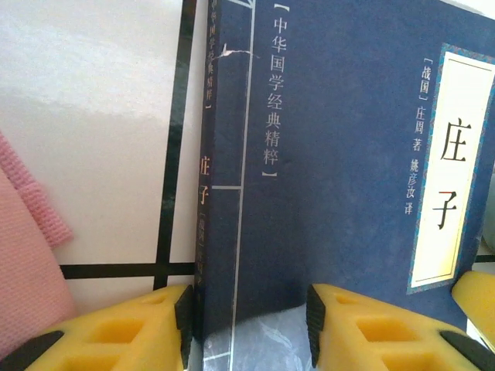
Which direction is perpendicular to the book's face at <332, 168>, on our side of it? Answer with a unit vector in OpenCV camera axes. [0.43, 0.13, -0.89]
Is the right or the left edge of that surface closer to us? the left edge
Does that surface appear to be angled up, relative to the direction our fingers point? yes
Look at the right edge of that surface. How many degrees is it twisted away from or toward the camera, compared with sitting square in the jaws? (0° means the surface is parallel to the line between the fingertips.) 26 degrees away from the camera
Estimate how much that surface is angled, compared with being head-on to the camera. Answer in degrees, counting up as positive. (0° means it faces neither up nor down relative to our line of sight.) -6
